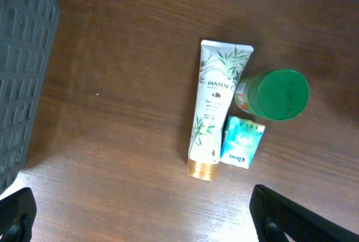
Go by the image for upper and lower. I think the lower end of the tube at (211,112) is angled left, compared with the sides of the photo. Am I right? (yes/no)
Yes
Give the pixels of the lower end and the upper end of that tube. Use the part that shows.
(197,177) and (226,42)
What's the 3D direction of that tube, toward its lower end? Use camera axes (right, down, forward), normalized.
[-0.20, 0.98, 0.02]
